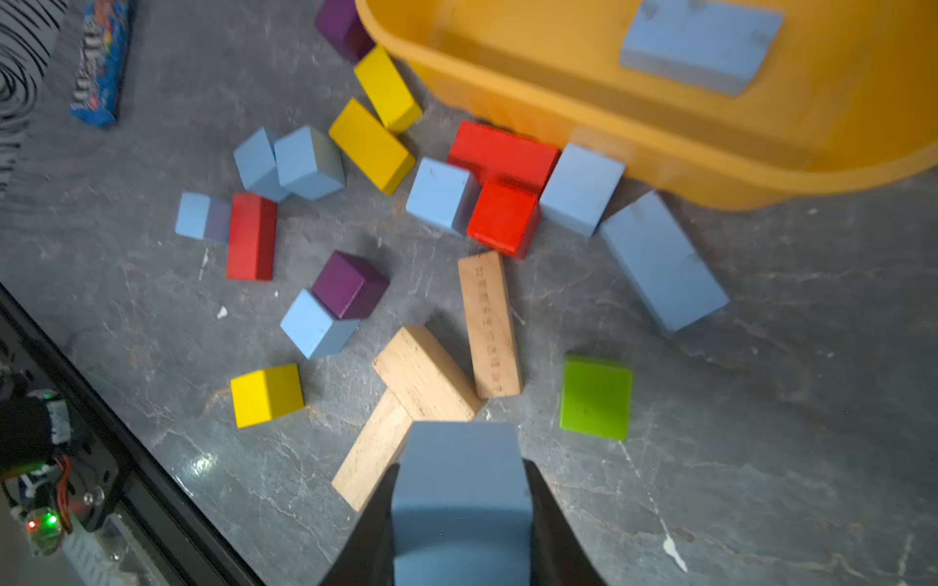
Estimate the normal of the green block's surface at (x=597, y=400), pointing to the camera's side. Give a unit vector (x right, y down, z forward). (-0.26, -0.07, -0.96)
